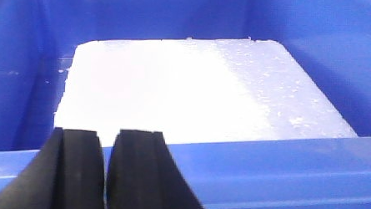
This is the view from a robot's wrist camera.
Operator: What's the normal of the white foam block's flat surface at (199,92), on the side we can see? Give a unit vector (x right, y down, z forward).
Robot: (0.06, -0.85, -0.52)
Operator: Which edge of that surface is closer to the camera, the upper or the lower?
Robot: The lower edge.
